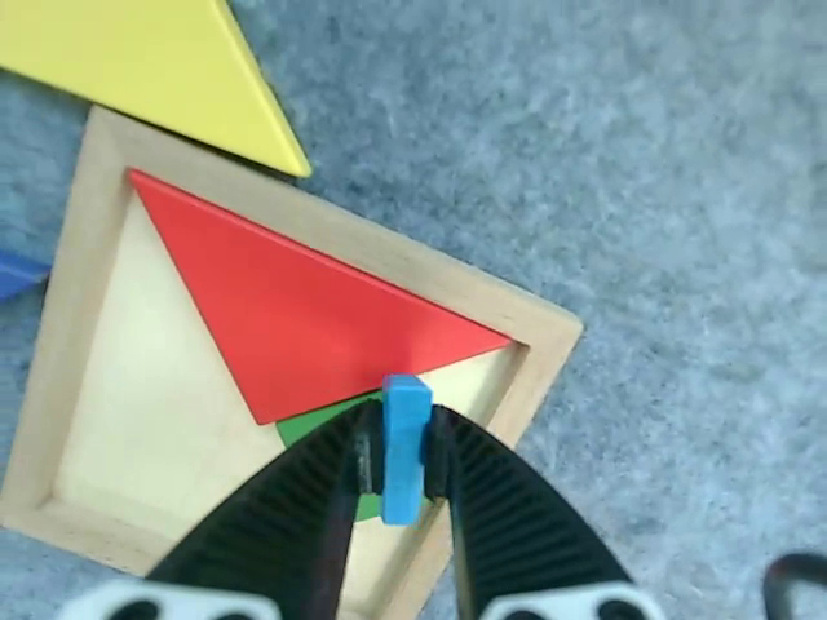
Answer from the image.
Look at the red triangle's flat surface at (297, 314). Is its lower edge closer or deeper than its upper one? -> deeper
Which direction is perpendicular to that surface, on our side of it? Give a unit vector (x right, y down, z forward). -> (-0.04, 0.32, -0.95)
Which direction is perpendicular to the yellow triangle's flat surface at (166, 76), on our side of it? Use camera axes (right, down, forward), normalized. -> (-0.05, 0.33, -0.94)
